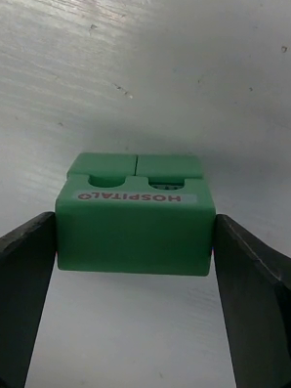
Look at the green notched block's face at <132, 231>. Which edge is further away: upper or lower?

The lower edge.

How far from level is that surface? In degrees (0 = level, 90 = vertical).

2°.

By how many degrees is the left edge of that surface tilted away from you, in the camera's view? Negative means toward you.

4

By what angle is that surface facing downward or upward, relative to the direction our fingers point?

32° upward.

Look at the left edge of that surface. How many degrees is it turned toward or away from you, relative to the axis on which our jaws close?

1° away from me.

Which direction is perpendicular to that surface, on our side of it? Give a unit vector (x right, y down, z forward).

x=-0.02, y=0.35, z=-0.94

